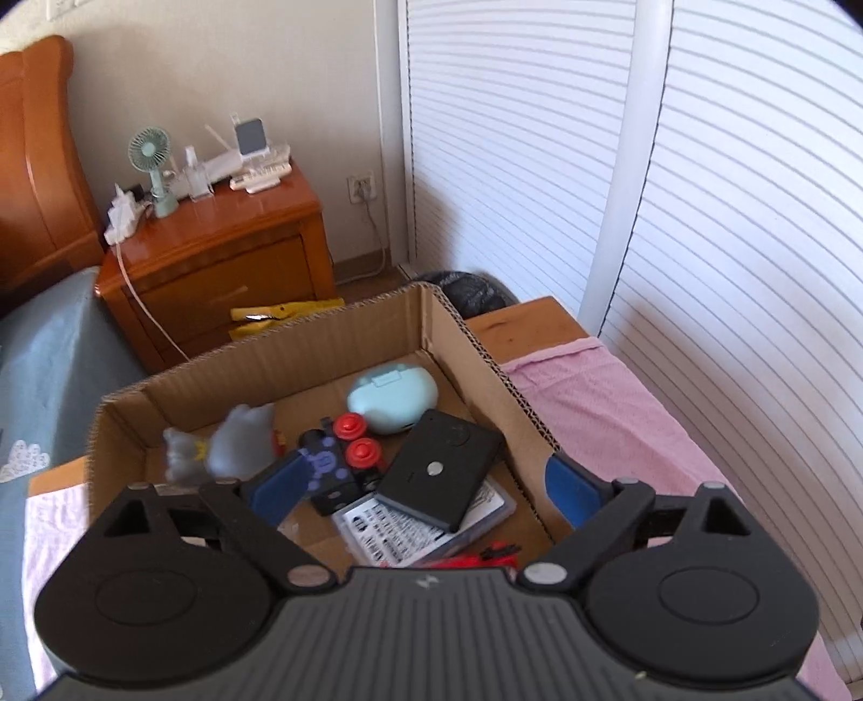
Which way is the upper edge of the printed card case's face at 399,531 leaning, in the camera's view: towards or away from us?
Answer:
away from us
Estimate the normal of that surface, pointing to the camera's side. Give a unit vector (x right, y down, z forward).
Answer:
[-0.05, -0.77, -0.64]
